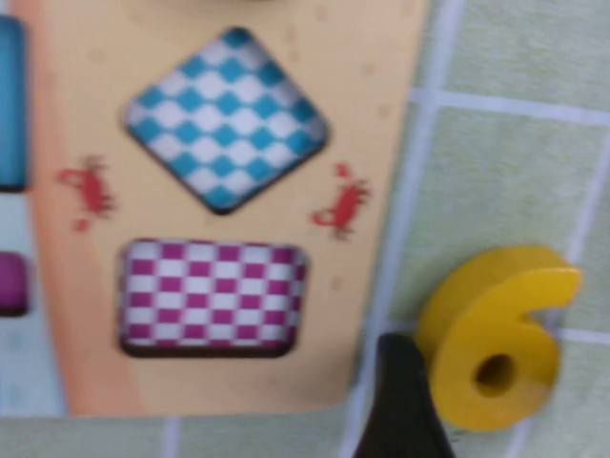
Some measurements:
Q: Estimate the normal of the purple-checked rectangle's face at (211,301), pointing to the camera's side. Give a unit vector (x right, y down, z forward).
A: [0.16, 0.34, -0.93]
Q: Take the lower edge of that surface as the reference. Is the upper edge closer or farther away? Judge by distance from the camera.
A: Closer.
